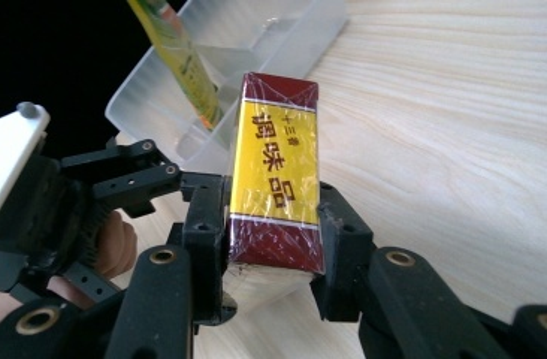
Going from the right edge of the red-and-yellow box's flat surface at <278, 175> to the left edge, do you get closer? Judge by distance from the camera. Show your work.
Normal (right, down, forward): x=0.21, y=-0.44, z=-0.87
Result: Yes
